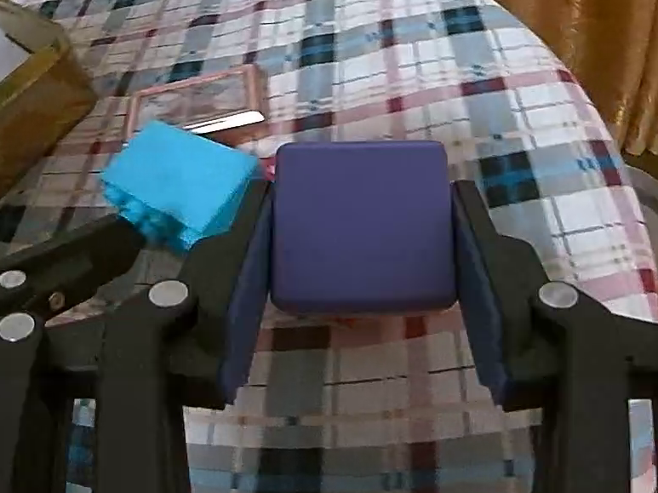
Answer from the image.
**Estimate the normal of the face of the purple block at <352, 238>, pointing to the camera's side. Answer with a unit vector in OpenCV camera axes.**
(-0.02, -0.21, -0.98)

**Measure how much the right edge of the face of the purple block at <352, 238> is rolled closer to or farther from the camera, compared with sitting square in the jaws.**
1° farther from the camera

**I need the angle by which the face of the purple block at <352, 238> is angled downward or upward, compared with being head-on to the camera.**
13° upward

